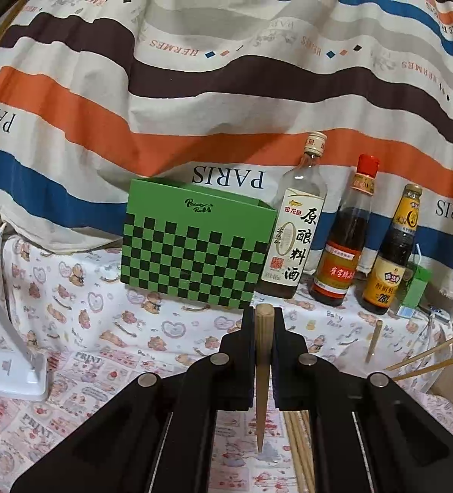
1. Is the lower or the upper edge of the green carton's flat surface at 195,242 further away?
Lower
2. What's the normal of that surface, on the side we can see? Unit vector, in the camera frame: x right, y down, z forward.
(0.00, 0.29, -0.96)
